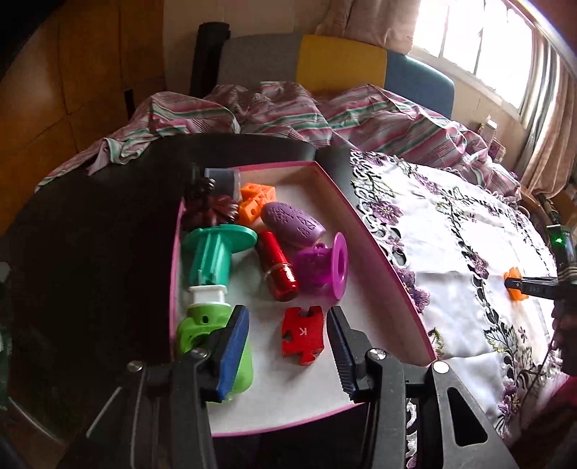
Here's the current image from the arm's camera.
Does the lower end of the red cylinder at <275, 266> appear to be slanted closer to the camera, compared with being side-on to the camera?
Yes.
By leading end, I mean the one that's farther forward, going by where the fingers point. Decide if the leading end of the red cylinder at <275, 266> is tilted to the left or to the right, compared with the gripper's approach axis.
To the left.
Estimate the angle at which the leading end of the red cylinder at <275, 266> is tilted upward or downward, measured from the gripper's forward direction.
Upward by 38°.
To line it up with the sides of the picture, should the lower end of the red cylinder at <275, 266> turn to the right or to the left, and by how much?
Turn it to the left by 21°.
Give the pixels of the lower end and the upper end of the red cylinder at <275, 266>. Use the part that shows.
<288, 300> and <262, 231>
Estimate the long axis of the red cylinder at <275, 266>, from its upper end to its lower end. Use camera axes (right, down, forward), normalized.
[0.33, 0.72, -0.62]
